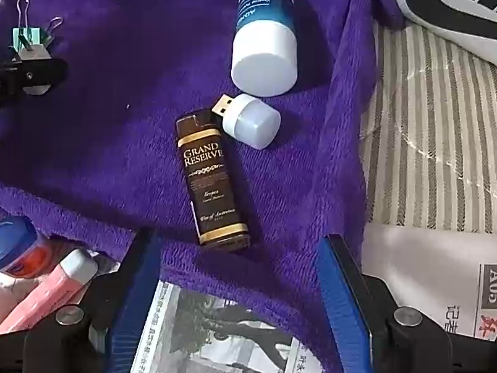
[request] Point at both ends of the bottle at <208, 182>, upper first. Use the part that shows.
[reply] <191, 112> and <227, 252>
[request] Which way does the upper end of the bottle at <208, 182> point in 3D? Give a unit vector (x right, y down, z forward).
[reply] [-0.27, -0.84, 0.47]
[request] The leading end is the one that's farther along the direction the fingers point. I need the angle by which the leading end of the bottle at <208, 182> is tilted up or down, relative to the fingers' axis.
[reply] 39 degrees up
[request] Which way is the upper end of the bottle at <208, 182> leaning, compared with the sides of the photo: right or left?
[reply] left
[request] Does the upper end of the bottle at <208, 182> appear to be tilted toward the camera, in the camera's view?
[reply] no
